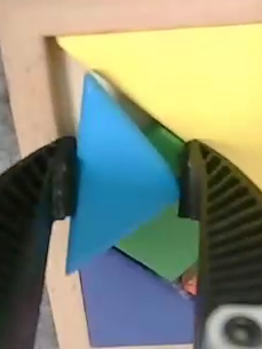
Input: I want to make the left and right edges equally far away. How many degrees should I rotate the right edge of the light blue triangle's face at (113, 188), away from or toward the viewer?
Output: turn it 7 degrees away from the viewer
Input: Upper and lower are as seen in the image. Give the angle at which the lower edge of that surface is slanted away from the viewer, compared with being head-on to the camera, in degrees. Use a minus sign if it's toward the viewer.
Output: 23
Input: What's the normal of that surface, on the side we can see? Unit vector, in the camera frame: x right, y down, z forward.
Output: x=-0.09, y=0.36, z=-0.93
